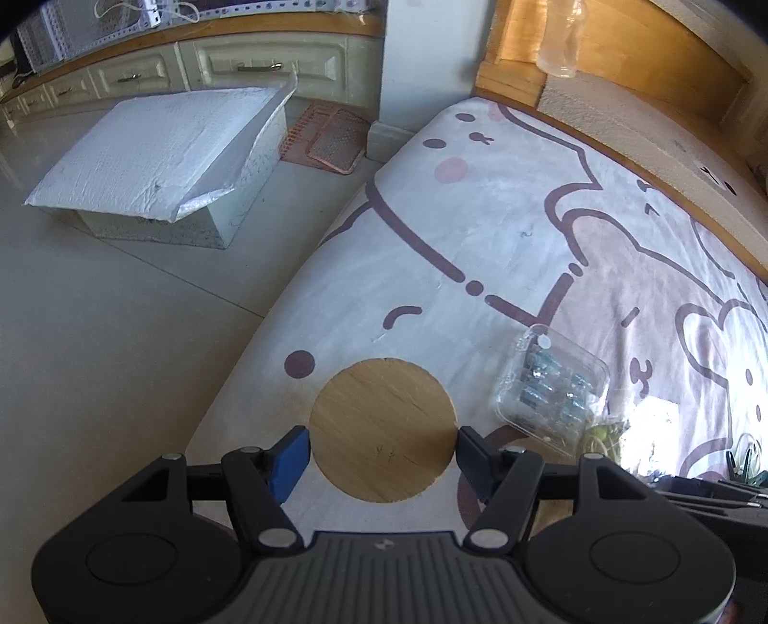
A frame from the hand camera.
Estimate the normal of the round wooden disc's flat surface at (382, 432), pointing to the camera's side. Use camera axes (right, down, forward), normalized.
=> [-0.04, -0.42, -0.91]
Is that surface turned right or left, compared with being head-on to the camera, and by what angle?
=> left by 3°
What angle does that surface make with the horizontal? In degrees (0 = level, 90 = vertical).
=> 7°
